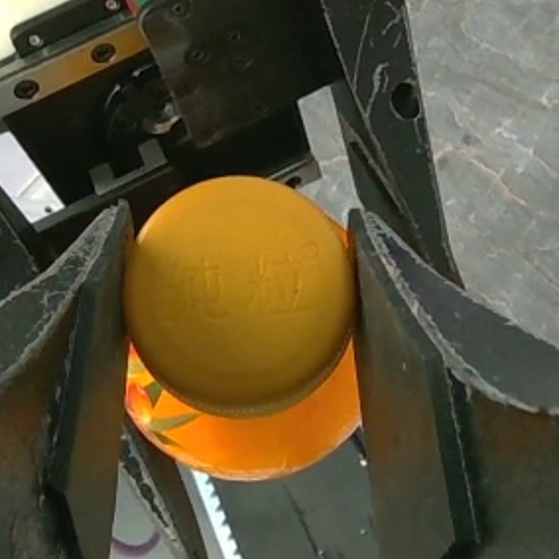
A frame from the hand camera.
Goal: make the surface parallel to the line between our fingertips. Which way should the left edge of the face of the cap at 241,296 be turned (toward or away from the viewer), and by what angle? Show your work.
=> Normal (right, down, forward): [0.03, -0.16, -0.99]
Line between the fingertips: [1.00, -0.01, 0.03]
Result: 0°.
